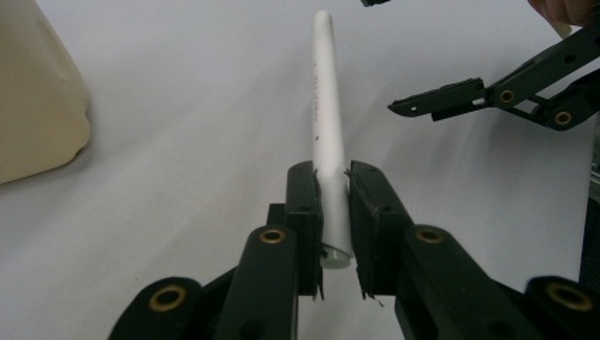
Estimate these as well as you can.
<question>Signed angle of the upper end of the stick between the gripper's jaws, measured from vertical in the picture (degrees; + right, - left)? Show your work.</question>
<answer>Ends: upper [320, 10]; lower [335, 268]
Result: -3</answer>
